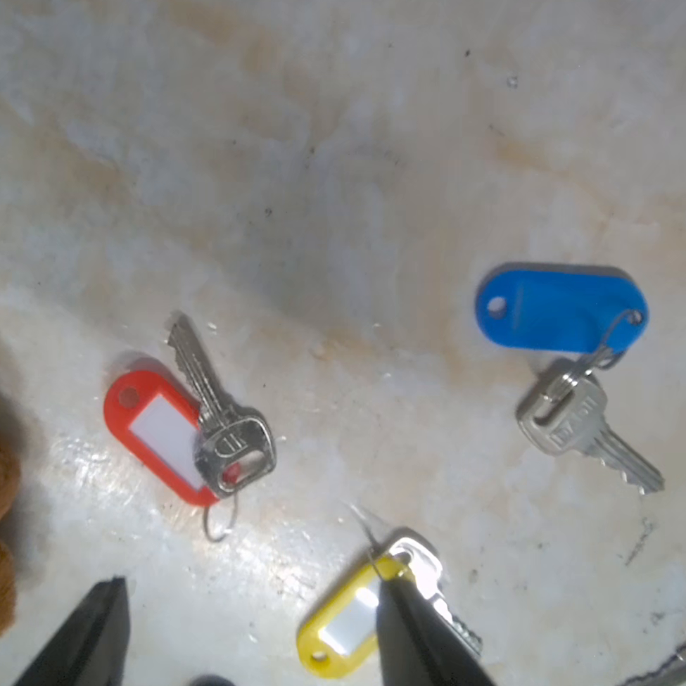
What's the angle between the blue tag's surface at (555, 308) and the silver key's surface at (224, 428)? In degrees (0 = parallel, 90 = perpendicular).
4°
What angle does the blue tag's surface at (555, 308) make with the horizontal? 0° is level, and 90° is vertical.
2°
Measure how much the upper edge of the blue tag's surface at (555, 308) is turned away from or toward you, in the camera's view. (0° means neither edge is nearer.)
7° toward me
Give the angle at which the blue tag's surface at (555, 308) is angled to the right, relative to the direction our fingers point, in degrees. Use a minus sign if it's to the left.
-3
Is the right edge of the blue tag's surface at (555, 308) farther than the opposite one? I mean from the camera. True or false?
True
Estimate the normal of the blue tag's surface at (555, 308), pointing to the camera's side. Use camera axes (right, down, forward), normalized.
[0.11, 0.17, -0.98]
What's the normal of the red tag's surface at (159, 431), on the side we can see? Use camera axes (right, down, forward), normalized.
[0.21, 0.18, -0.96]
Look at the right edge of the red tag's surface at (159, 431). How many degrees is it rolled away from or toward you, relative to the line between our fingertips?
3° away from me
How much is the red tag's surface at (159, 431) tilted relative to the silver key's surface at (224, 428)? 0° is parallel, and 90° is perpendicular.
3°
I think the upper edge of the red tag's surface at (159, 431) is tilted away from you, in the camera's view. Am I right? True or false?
False
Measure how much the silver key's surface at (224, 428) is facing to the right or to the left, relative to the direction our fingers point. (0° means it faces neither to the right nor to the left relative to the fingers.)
1° to the right
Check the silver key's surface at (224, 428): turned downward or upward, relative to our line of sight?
Downward
